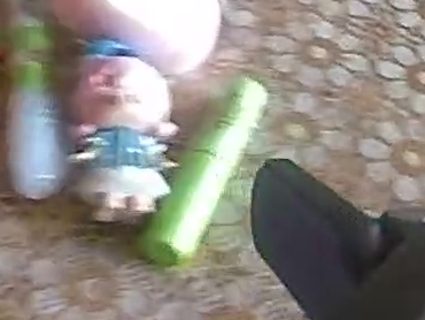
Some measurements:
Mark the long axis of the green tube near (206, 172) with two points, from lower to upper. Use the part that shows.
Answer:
(156, 264) and (255, 80)
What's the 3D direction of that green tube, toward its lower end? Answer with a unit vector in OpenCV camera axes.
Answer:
(-0.37, 0.70, -0.60)
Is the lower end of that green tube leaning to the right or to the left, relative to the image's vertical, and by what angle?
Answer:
Left by 28°
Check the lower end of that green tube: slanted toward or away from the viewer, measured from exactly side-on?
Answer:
Toward
